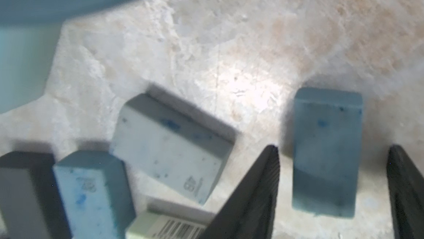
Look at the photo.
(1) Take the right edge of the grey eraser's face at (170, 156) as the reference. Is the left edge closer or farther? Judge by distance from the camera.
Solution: farther
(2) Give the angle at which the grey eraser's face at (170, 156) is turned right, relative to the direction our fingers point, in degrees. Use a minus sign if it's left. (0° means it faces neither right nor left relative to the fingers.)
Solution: -5
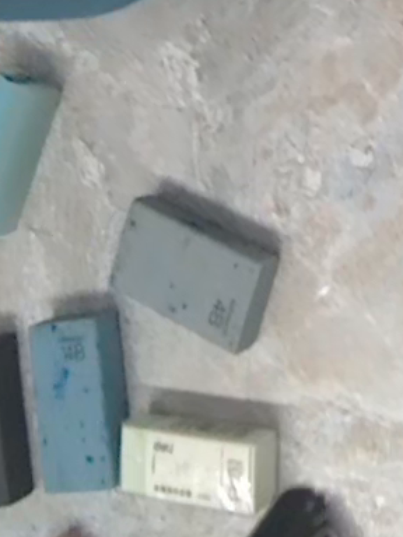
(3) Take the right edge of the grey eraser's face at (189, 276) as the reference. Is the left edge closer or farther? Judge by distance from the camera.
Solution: farther
